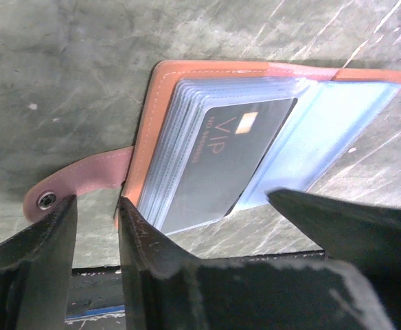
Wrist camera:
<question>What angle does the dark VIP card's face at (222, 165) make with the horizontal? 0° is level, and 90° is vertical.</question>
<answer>3 degrees</answer>
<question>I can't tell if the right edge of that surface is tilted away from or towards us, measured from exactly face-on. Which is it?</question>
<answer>Away</answer>
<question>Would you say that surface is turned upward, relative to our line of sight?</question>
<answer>No</answer>
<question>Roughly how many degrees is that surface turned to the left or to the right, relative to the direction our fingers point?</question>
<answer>22 degrees right</answer>
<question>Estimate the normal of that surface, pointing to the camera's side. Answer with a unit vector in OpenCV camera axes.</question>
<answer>[0.54, 0.64, -0.55]</answer>
